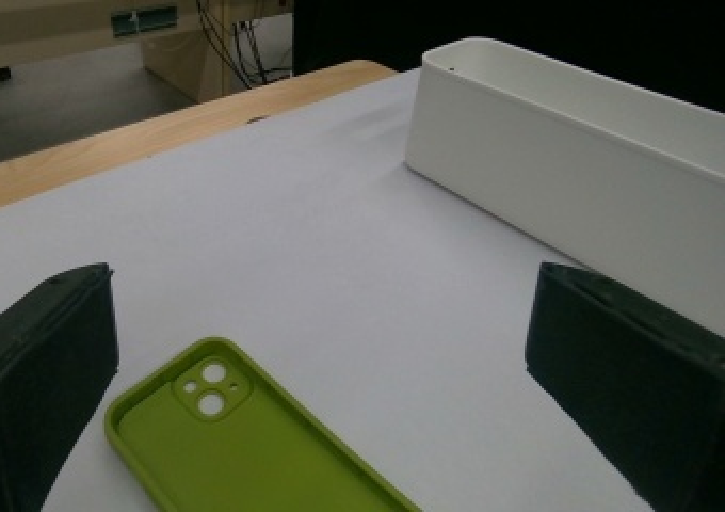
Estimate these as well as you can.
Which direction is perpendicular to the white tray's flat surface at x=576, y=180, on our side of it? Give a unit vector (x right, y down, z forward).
[-0.64, 0.45, -0.62]
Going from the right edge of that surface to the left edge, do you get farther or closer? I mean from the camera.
Farther.
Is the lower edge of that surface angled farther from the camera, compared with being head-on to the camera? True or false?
True.
